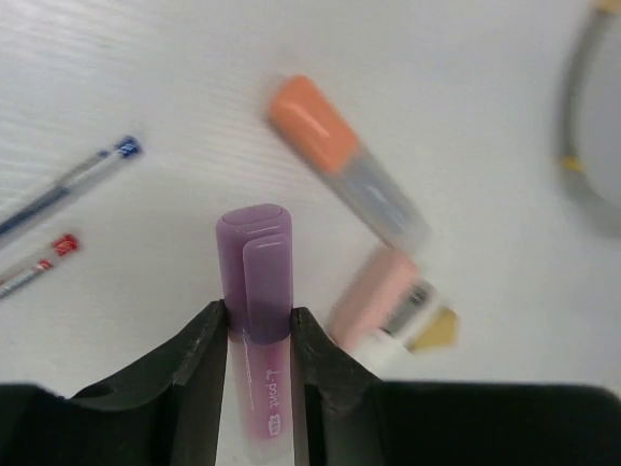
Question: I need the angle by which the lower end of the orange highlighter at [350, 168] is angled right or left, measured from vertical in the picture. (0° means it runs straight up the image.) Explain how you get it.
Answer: Ends: lower [416, 250]; upper [282, 85]
Result: 39 degrees right.

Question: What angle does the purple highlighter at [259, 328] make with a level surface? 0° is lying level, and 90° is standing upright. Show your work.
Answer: Ends: upper [252, 205]; lower [267, 462]
Axis, lower to upper (right, down, forward): [0.02, -0.87, -0.48]
Up: [0.42, 0.25, -0.87]
Result: 12 degrees.

